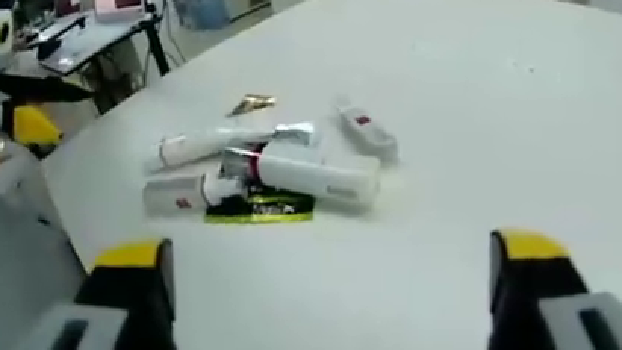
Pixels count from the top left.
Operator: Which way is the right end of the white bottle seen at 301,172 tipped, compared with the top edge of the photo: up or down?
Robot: Down
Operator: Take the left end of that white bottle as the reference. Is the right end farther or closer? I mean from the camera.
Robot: Closer
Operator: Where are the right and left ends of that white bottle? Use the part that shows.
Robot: 378,187 and 225,154
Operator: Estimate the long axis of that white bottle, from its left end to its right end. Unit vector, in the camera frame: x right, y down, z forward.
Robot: [0.91, 0.19, -0.36]
